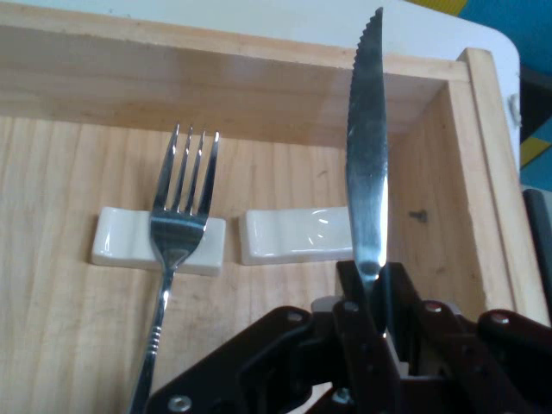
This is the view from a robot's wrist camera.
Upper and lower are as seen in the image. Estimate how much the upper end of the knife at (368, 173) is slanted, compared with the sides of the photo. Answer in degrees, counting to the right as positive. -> 0
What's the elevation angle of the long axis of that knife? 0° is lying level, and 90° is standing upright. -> 17°.
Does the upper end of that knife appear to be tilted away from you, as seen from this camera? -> Yes.
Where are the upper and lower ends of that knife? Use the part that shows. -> (368, 8) and (368, 330)
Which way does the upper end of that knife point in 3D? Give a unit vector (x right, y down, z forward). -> (0.02, -0.99, 0.11)
